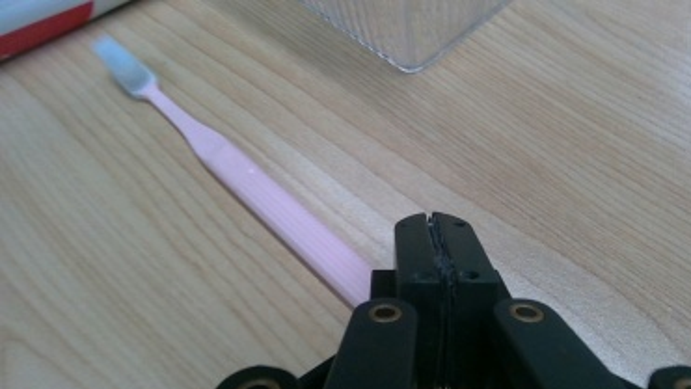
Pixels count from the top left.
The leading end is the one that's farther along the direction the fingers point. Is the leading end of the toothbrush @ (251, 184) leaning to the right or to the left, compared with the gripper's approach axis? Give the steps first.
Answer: Ends: left (99, 41); right (370, 296)
Axis, right to left (right, down, forward): [-0.67, -0.56, 0.48]
Fingers: [0.11, -0.24, 0.96]
Result: left
